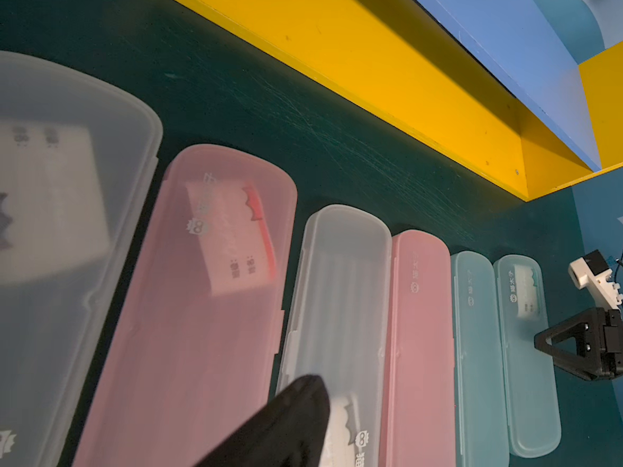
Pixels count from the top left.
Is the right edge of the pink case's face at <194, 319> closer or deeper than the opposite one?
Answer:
Deeper.
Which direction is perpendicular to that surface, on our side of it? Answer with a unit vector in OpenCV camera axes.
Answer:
(0.51, -0.22, -0.83)
